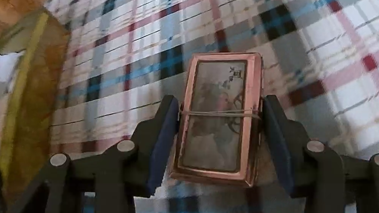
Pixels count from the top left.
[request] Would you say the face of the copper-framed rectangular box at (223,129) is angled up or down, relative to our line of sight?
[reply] up
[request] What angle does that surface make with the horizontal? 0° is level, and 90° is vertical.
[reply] 15°
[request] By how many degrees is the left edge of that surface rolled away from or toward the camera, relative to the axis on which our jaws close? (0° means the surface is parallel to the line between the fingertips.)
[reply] 7° away
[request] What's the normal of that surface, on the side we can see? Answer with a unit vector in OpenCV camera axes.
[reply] (-0.23, -0.36, -0.90)
